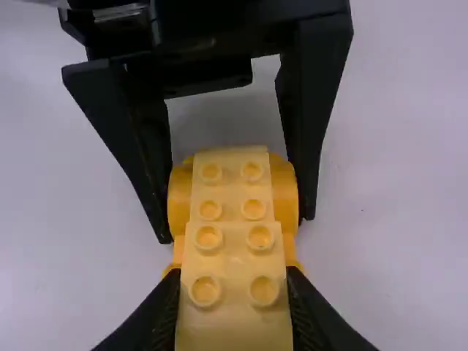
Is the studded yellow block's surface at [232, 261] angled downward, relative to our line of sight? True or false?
false
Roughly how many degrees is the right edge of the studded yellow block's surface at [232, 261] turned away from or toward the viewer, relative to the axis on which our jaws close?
toward the viewer by 1°
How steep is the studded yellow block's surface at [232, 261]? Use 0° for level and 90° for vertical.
9°
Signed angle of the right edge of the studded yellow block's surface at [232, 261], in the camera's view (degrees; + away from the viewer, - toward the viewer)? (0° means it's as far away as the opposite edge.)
-2
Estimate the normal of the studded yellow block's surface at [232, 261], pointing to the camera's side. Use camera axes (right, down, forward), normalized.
[-0.03, -0.63, -0.77]
